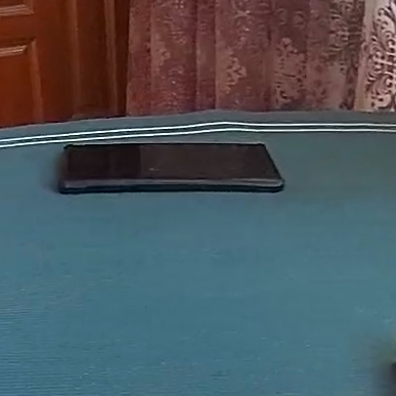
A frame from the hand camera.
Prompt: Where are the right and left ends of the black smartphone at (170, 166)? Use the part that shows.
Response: (282, 167) and (57, 169)

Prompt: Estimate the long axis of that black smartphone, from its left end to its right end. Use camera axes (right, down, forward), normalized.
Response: [0.99, -0.01, 0.13]

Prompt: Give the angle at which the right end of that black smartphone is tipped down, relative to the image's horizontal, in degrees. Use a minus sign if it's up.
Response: -1

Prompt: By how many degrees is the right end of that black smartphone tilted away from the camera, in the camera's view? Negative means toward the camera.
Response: 5

